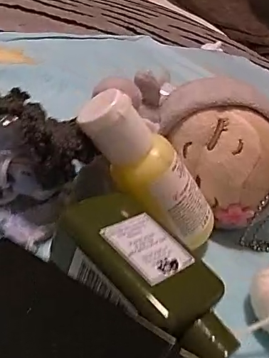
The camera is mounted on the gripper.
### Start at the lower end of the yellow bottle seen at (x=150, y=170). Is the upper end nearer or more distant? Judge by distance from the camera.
nearer

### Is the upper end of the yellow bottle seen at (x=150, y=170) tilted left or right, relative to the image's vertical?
left

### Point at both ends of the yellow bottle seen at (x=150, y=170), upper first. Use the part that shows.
(x=90, y=99) and (x=204, y=244)

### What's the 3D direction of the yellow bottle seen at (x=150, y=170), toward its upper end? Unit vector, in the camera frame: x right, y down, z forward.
(-0.58, -0.71, -0.41)

